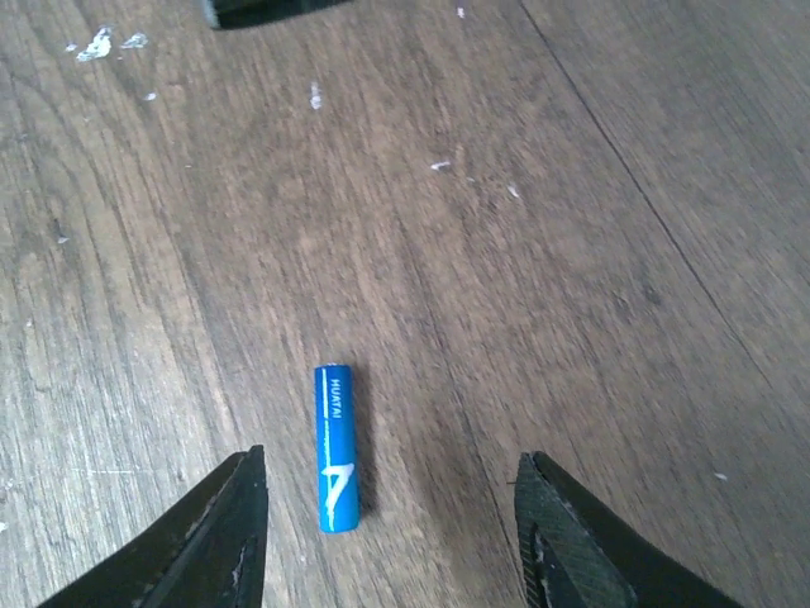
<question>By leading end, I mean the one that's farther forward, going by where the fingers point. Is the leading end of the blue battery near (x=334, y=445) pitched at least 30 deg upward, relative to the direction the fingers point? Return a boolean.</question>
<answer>true</answer>
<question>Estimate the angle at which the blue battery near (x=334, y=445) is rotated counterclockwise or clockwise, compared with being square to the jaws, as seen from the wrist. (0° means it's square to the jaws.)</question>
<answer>7 deg CCW</answer>
